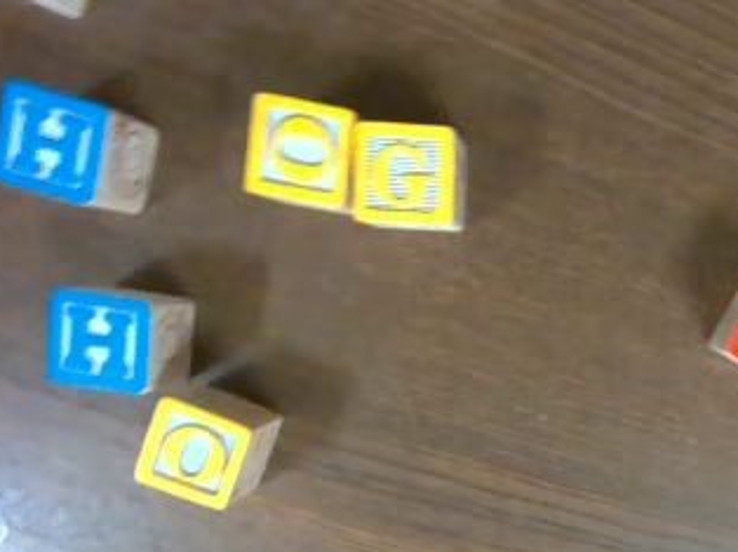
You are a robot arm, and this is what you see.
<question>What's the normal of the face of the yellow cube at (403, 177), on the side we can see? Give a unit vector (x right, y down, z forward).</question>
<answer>(-0.25, -0.03, -0.97)</answer>
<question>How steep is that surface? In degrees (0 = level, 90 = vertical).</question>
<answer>1°</answer>
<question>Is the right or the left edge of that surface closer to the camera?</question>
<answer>right</answer>
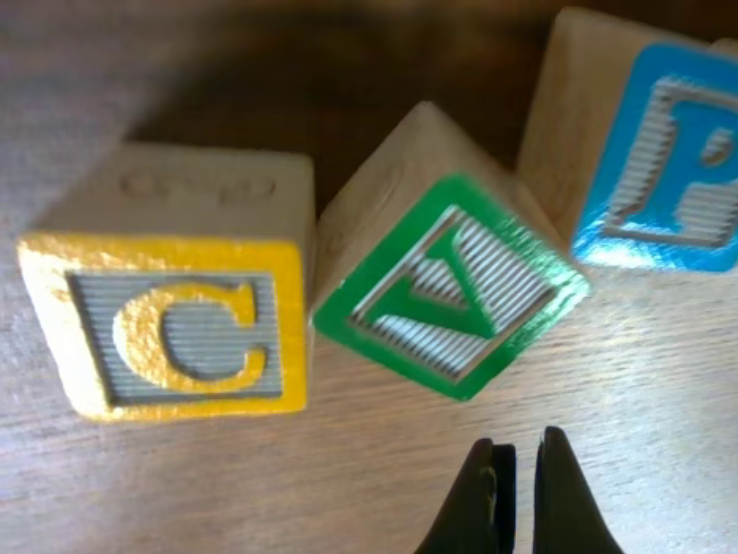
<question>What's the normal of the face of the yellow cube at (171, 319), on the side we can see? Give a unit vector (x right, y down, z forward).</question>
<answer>(0.00, 0.53, -0.85)</answer>
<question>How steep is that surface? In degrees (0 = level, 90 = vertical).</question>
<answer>1°</answer>
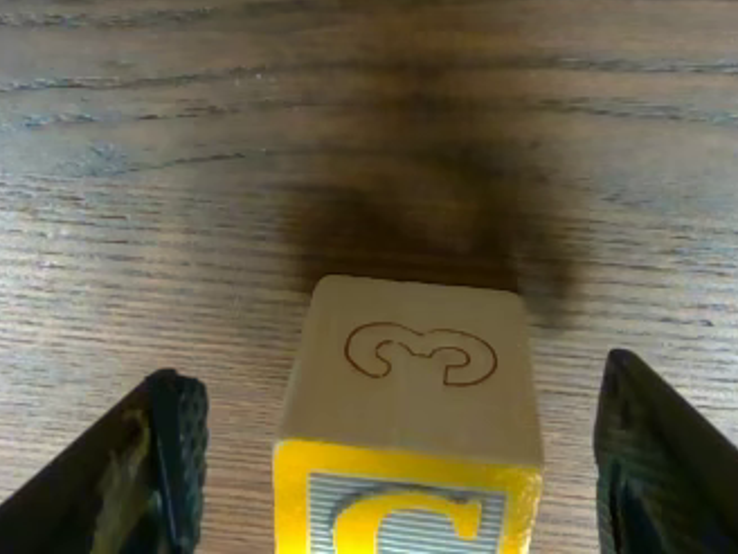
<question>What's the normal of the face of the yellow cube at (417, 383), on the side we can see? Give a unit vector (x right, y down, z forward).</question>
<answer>(0.00, -0.76, -0.65)</answer>
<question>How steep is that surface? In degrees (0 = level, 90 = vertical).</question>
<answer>85°</answer>
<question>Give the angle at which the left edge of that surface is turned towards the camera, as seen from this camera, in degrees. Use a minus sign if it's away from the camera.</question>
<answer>3</answer>
